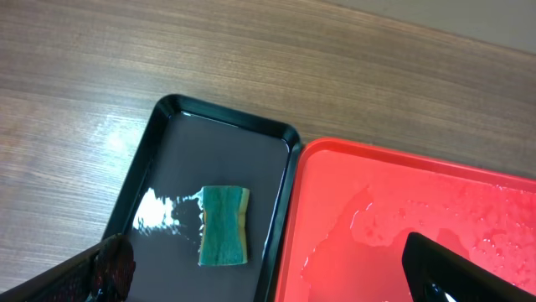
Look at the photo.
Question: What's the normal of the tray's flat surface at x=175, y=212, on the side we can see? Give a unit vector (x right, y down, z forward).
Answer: [0.09, -0.27, -0.96]

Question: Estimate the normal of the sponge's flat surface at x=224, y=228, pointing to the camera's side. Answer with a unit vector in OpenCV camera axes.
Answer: [0.08, -0.29, -0.96]

